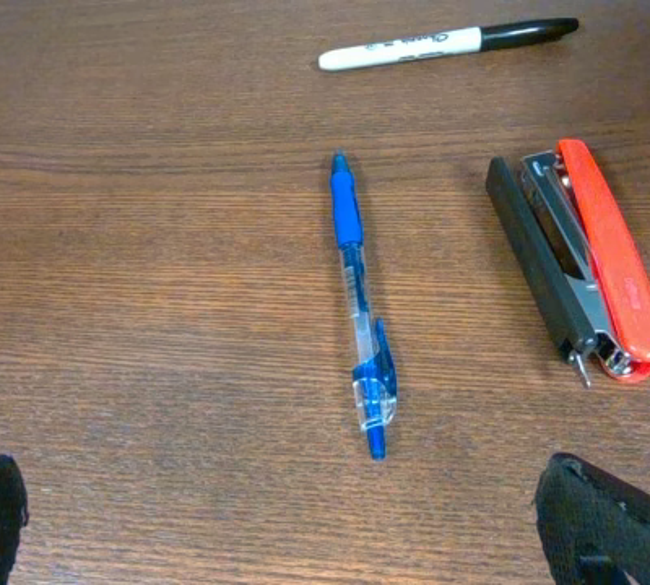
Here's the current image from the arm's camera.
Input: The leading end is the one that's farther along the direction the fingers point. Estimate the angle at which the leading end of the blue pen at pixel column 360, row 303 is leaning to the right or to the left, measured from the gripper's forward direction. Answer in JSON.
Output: {"direction": "left", "degrees": 6}
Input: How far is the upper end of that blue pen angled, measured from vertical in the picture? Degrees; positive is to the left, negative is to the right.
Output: 10
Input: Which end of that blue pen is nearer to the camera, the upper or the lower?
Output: lower
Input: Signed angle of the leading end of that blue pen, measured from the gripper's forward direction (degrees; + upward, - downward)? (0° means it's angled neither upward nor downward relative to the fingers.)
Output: 35
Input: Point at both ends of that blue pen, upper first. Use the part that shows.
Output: column 334, row 152 and column 386, row 458
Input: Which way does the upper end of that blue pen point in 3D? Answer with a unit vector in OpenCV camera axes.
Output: x=-0.12, y=-0.87, z=0.48
